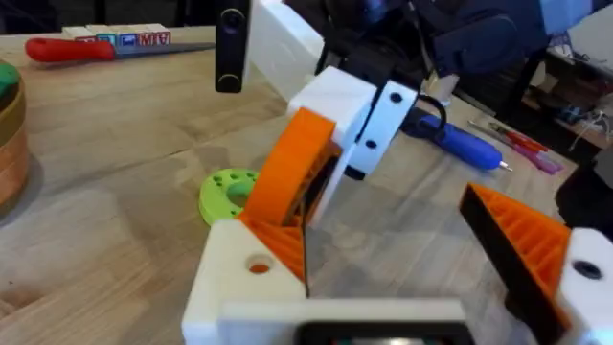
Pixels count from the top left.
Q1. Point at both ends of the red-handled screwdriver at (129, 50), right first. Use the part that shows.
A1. (214, 47) and (26, 53)

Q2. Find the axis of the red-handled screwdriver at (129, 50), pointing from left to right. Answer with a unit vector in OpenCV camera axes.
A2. [0.54, -0.30, 0.79]

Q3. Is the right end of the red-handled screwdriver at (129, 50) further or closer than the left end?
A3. further

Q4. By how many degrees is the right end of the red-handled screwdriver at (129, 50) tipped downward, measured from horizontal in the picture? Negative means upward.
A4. -2

